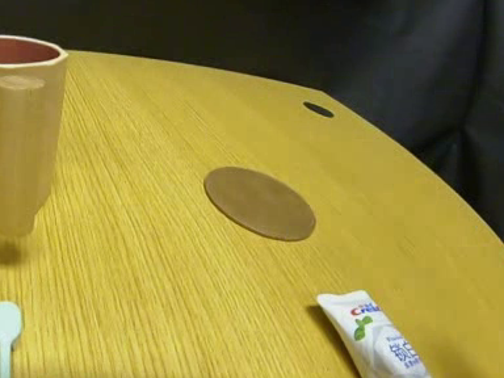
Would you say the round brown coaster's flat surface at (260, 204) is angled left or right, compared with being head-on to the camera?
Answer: Right.
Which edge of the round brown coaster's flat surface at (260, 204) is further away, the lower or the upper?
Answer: Upper.
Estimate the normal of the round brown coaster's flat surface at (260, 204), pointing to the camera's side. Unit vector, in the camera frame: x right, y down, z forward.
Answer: [0.40, -0.79, -0.46]
